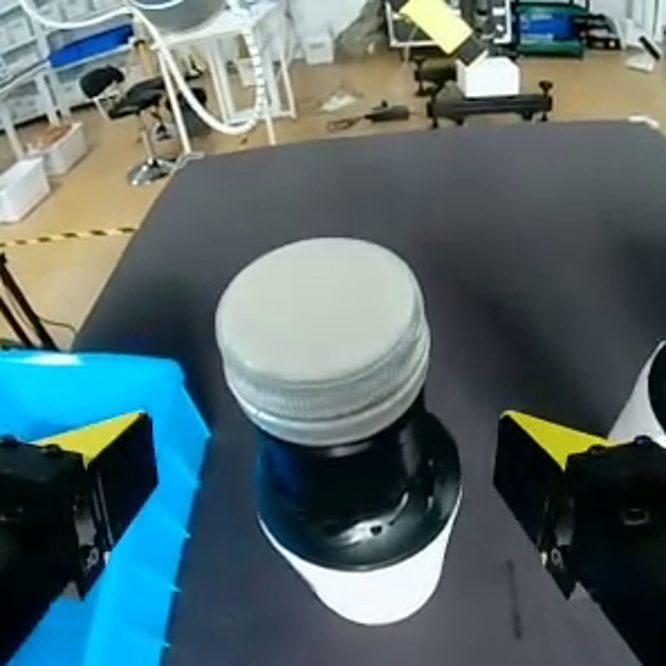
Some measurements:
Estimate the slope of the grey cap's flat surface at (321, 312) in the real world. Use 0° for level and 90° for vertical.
5 deg
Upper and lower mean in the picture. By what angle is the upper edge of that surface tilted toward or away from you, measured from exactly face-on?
Away by 41 deg
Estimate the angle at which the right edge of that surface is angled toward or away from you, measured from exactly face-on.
Toward by 12 deg
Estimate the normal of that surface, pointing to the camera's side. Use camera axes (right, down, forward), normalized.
x=-0.14, y=-0.61, z=-0.78
